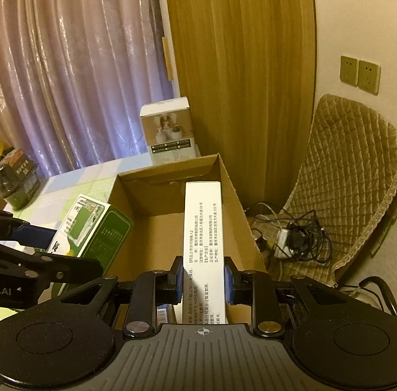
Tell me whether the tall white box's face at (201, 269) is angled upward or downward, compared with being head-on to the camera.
upward
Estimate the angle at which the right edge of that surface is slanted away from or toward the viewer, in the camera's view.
1° toward the viewer
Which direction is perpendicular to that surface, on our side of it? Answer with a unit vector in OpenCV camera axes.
(-0.04, -0.51, -0.86)
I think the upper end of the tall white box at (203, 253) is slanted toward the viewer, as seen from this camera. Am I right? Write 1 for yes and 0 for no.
0
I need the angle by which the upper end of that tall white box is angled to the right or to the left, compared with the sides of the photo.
0°
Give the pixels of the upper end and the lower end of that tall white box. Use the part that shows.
(203, 181) and (203, 324)
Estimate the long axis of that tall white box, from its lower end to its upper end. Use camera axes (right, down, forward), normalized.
(0.01, -0.86, 0.52)
